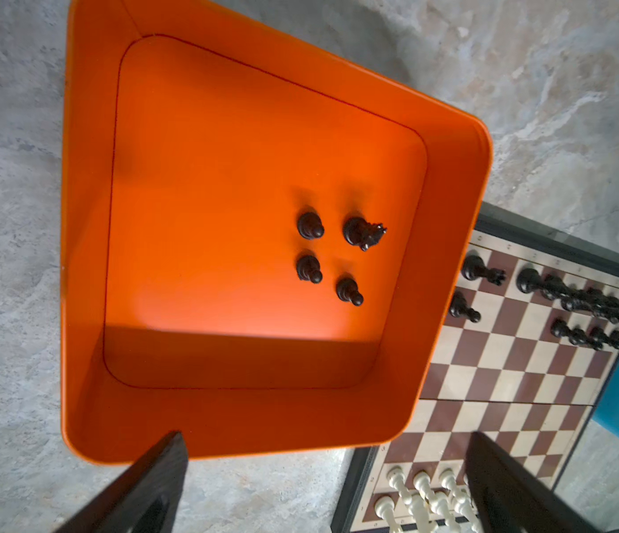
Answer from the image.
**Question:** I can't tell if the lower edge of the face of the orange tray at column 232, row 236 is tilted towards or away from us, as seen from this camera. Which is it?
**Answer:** away from us

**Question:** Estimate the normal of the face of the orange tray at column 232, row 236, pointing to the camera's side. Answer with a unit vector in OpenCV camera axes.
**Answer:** (0.26, 0.27, -0.93)

